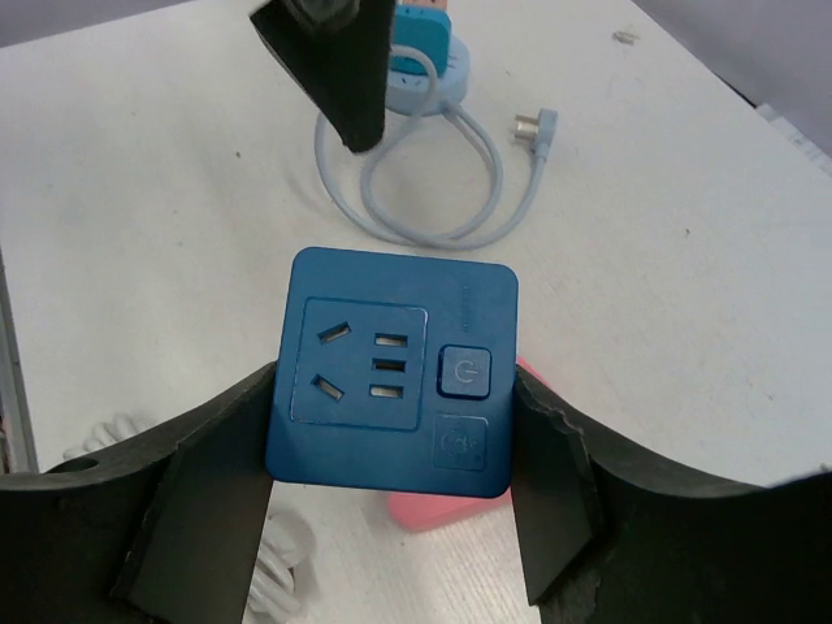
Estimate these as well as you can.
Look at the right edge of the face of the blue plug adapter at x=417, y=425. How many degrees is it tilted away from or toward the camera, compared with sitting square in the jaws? 2 degrees away from the camera
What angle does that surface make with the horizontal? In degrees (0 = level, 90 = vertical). 12 degrees
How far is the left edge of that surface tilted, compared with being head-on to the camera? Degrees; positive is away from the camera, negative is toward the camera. -3
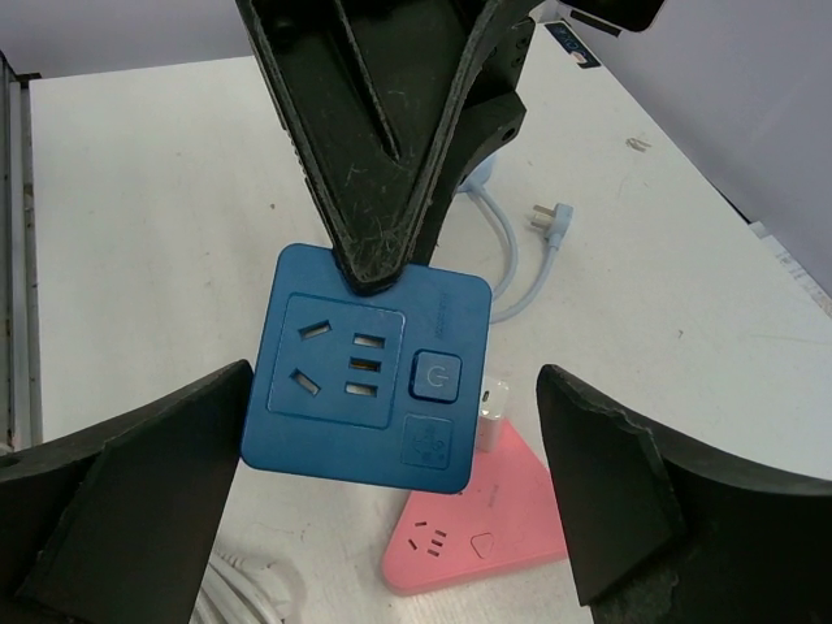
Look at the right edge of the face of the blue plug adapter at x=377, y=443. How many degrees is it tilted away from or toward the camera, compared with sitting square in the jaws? 7 degrees away from the camera
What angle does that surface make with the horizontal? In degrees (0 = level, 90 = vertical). 20 degrees
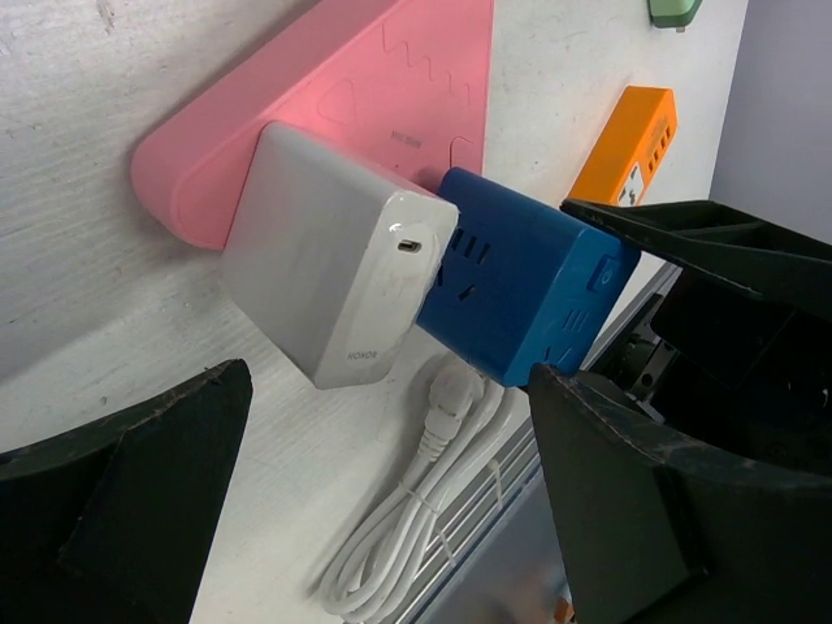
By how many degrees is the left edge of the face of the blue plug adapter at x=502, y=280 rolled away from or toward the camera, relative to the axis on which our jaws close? 37 degrees away from the camera
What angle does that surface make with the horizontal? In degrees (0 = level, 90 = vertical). 87 degrees
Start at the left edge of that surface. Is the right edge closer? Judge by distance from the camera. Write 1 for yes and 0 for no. 1
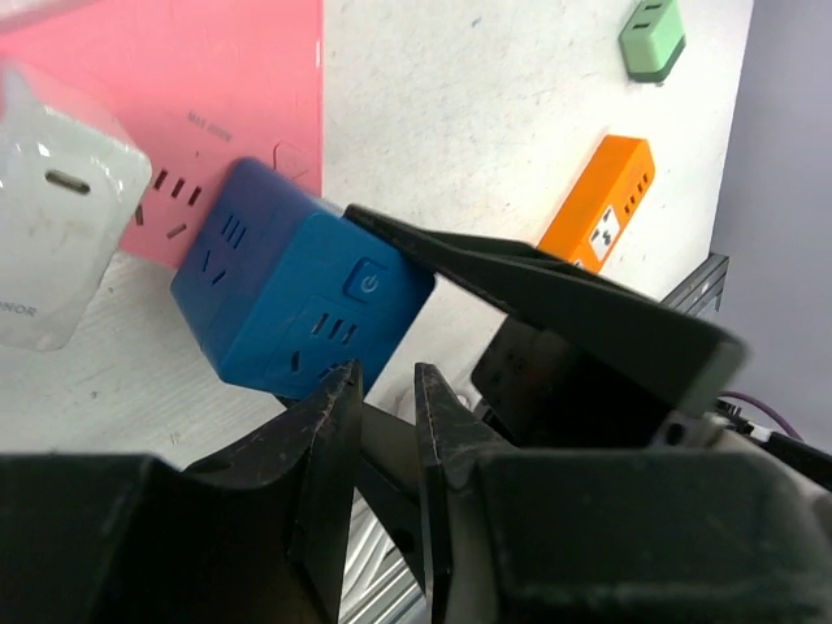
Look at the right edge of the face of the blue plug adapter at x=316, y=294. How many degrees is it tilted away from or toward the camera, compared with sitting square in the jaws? 33 degrees away from the camera
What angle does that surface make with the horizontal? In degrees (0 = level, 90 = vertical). 9 degrees
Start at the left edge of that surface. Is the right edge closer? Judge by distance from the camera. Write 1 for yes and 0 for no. 0
